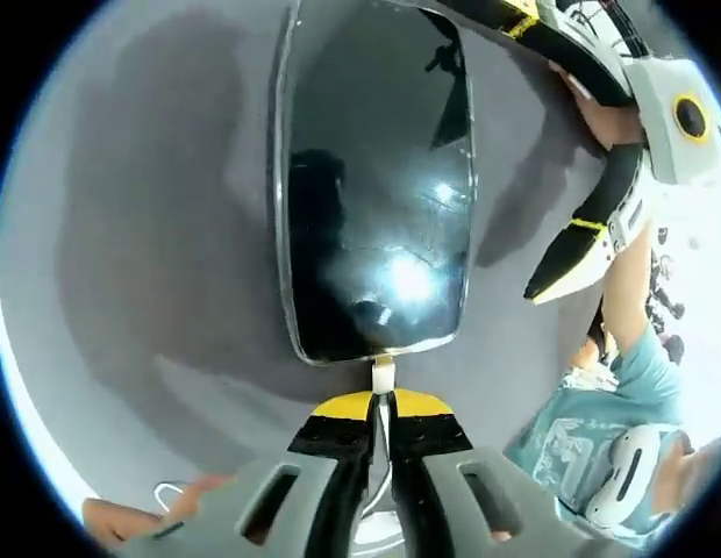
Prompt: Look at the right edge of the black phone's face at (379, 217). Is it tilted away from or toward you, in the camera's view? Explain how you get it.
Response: Normal (right, down, forward): x=0.25, y=0.26, z=-0.93
Result: Away from me.

